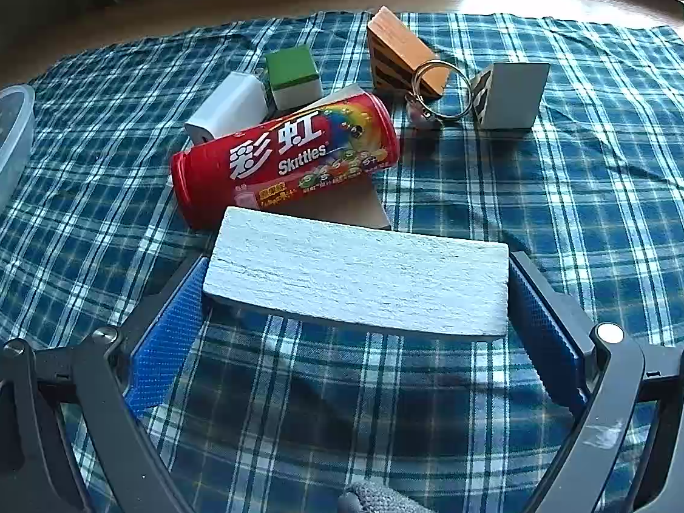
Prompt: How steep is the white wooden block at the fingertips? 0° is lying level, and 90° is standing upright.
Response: 7°

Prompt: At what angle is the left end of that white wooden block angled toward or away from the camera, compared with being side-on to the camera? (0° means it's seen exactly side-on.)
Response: 2° away

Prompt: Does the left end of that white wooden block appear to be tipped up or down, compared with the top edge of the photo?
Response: up

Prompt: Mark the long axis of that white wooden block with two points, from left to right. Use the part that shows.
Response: (x=210, y=250) and (x=511, y=292)

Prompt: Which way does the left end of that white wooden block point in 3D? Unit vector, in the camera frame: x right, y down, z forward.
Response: (-0.99, -0.15, 0.08)

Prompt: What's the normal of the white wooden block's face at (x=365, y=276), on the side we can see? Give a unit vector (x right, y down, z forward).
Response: (-0.03, -0.35, -0.94)

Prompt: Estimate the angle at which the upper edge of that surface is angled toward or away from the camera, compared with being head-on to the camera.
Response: 18° away

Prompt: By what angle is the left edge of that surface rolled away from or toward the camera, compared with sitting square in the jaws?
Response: 1° toward

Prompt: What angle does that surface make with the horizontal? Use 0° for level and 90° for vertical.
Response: 10°

